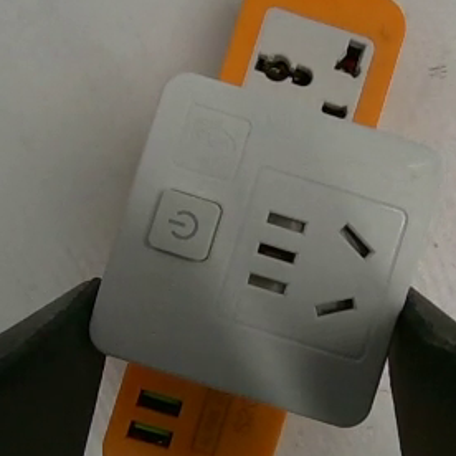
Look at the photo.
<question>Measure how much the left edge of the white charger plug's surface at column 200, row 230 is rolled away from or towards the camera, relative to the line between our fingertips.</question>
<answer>Towards by 2°.</answer>
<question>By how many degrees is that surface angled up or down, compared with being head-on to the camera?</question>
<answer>Up by 6°.</answer>
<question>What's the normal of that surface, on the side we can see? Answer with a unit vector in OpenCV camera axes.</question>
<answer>(-0.04, -0.11, -0.99)</answer>
